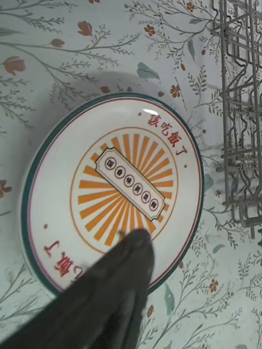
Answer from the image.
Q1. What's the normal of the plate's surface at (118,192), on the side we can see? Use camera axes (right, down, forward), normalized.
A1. (0.55, -0.06, -0.83)

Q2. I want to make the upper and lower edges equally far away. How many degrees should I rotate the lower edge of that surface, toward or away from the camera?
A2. Turn it away from the camera by 2 degrees

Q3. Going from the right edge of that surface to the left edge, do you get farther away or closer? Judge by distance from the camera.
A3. Closer

